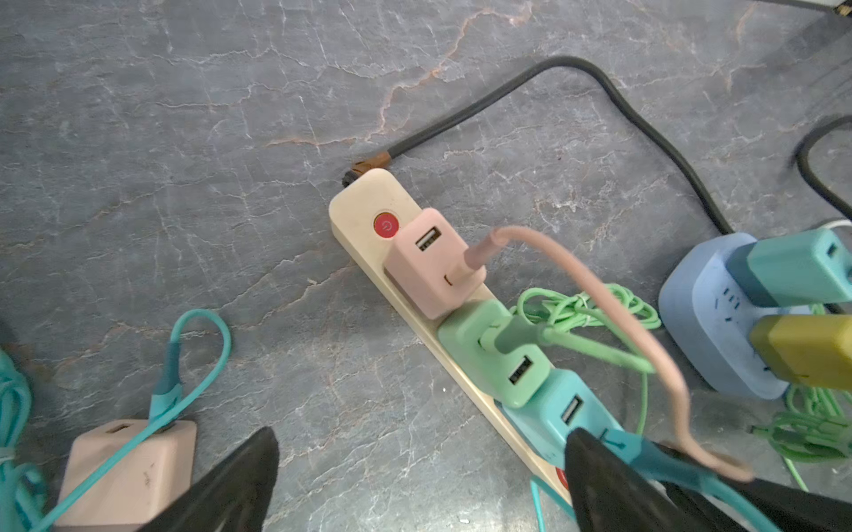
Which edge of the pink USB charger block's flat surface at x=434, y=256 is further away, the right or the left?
Right

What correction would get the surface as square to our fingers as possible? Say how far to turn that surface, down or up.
Turn it 40 degrees down

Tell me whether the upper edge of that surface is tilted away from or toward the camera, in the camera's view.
Away

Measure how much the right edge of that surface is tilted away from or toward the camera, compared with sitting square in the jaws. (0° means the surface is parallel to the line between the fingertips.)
10 degrees away

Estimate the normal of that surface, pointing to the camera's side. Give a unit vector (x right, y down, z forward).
(0.19, -0.24, -0.95)

